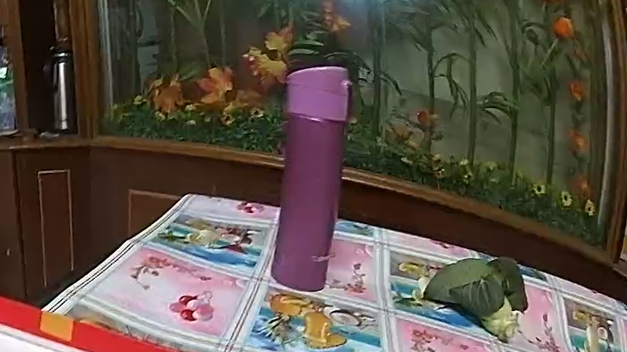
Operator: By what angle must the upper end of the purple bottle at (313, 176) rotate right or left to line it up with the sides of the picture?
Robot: Turn it 5° left.
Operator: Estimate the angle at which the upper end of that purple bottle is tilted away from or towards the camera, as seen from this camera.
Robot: 12° towards the camera.
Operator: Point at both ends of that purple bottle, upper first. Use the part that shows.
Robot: (317, 63) and (297, 289)
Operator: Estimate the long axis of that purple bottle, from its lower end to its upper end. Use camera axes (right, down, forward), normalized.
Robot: (0.14, -0.97, -0.19)
